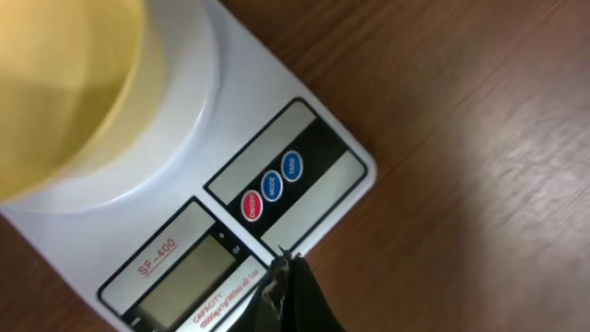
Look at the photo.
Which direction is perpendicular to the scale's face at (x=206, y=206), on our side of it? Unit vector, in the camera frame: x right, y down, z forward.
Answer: x=0.08, y=-0.02, z=-1.00
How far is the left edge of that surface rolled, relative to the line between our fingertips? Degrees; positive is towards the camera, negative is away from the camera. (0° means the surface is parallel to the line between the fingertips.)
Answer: 5
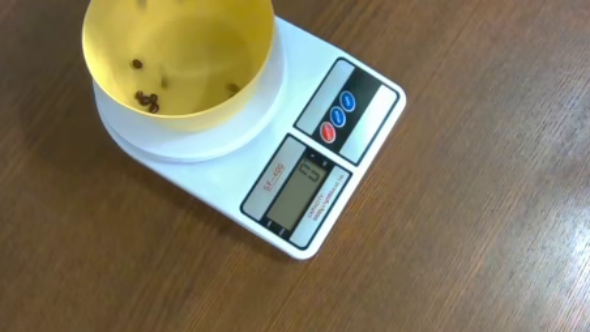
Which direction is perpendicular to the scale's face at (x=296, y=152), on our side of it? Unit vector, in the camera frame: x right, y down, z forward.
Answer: x=0.11, y=-0.31, z=-0.95
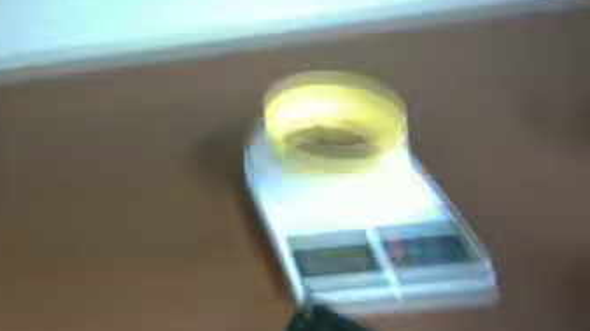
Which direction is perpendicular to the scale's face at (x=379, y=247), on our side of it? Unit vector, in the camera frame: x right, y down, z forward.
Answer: x=0.15, y=-0.68, z=-0.72
